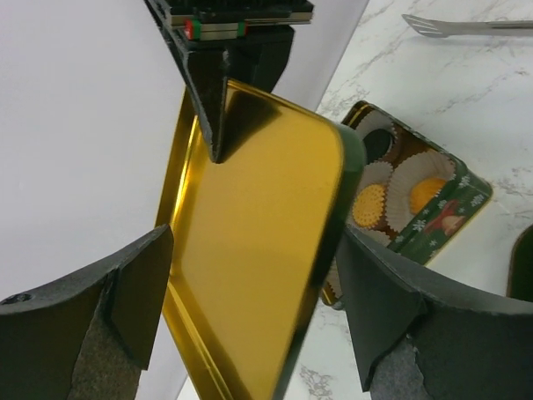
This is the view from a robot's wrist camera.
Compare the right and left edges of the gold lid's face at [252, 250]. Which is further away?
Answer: the left edge
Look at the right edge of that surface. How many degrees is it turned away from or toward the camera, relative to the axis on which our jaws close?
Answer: toward the camera by 60°
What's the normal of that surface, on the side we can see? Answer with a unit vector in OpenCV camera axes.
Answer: (-0.85, -0.06, -0.52)
